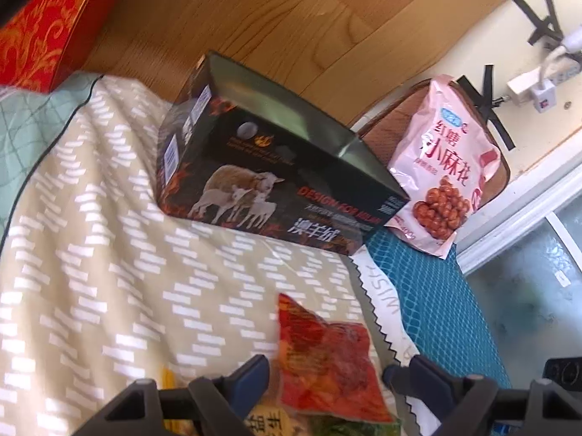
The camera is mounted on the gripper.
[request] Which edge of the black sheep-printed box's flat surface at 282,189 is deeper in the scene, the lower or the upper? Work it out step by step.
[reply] Normal (right, down, forward): (0.32, 0.69, -0.65)
Result: The lower edge
